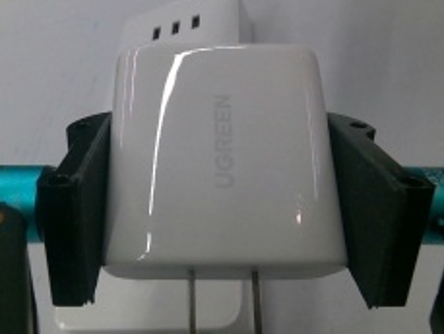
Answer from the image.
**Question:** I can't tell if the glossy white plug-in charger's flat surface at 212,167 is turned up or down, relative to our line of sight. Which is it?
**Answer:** Up.

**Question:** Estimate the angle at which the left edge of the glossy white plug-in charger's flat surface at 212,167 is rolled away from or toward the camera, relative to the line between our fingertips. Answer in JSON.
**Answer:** {"direction": "away", "degrees": 2}

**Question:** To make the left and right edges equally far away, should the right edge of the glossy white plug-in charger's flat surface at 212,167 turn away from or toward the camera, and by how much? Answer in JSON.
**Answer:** {"turn": "toward", "degrees": 3}

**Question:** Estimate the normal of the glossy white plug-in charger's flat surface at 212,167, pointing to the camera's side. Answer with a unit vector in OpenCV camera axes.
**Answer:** (0.07, -0.35, -0.93)

